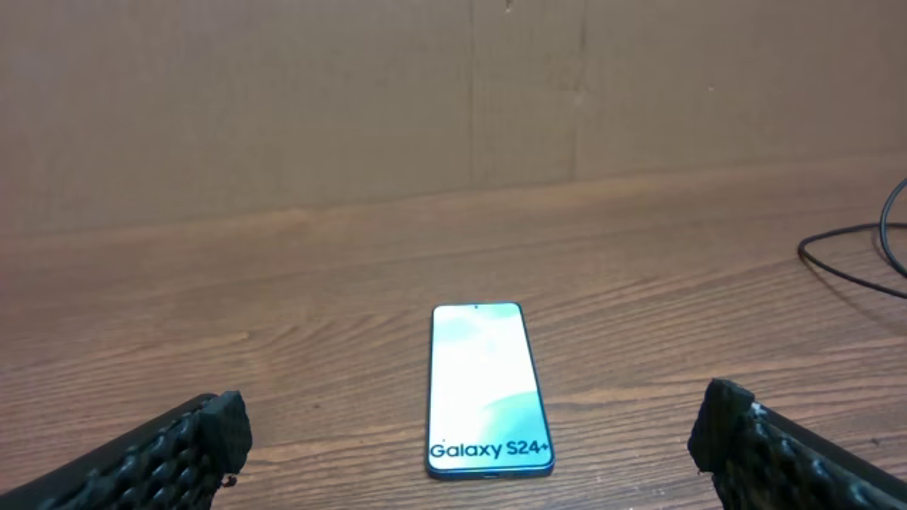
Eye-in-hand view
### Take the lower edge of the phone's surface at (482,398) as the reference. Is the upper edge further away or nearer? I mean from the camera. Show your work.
Normal (right, down, forward): (-0.04, -0.85, -0.52)
Result: Further away.

